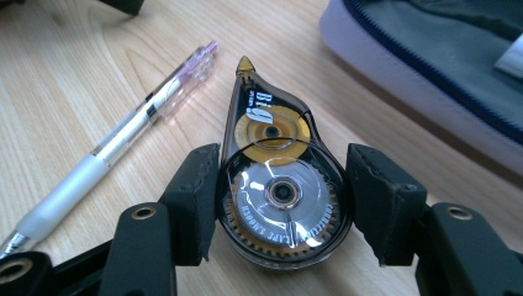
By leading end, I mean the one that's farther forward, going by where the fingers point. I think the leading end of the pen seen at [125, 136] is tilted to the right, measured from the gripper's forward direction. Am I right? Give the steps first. Ends: right [217, 44]; left [1, 258]
Axis, left to right (right, down, forward): [0.51, -0.74, 0.43]
Fingers: [-0.01, -0.30, 0.96]
Result: Yes
